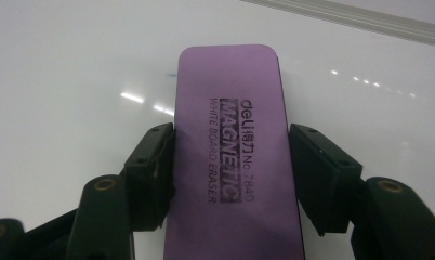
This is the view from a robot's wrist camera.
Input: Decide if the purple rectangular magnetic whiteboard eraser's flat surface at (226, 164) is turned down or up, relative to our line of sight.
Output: up
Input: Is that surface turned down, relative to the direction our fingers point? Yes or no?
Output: no
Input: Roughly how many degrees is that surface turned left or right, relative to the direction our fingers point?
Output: 6° left
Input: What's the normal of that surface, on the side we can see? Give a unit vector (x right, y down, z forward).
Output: (-0.04, -0.37, -0.93)
